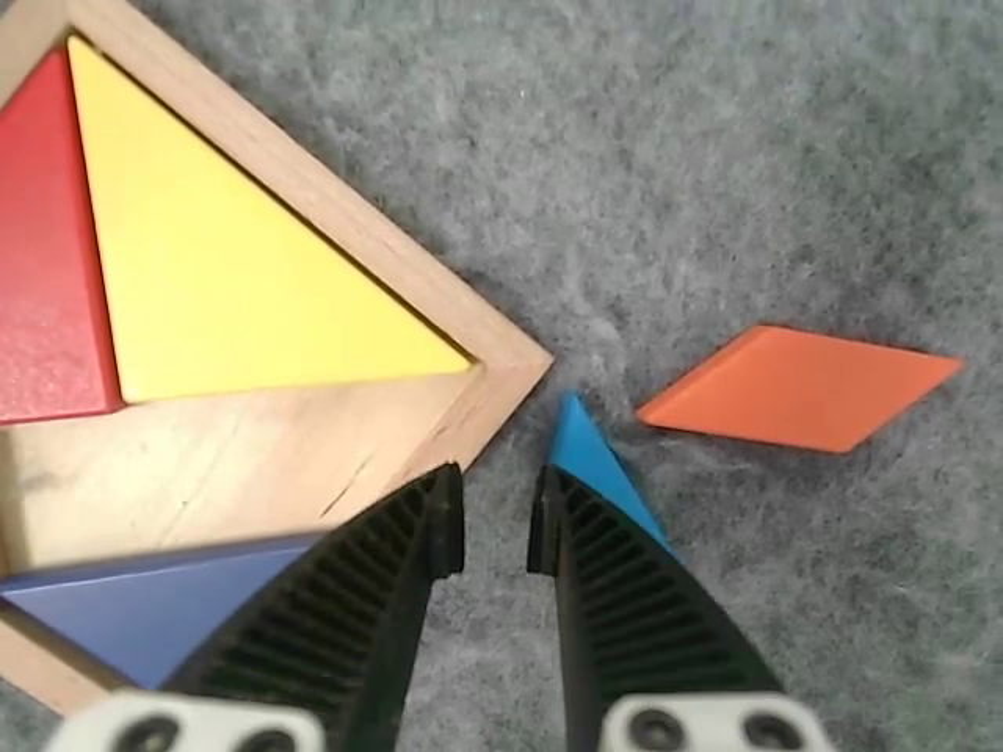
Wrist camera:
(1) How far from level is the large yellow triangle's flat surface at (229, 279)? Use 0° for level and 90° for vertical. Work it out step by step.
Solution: Normal (right, down, forward): [0.10, 0.11, -0.99]
Up: [0.10, 0.09, -0.99]
Result: 1°.
